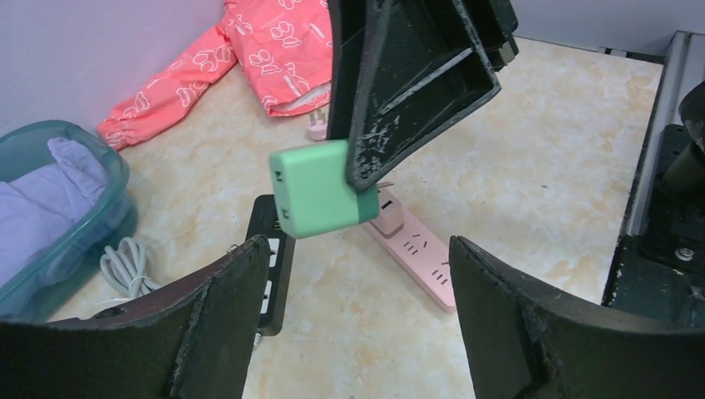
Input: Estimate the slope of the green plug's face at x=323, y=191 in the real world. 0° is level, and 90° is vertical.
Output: 52°.
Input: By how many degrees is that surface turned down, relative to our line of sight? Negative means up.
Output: 7
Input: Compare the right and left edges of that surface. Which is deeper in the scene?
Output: Right.
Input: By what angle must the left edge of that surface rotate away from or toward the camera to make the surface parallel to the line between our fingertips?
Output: Turn it away from the camera by 25°.
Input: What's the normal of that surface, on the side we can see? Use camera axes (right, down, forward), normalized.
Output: [0.40, 0.13, -0.91]
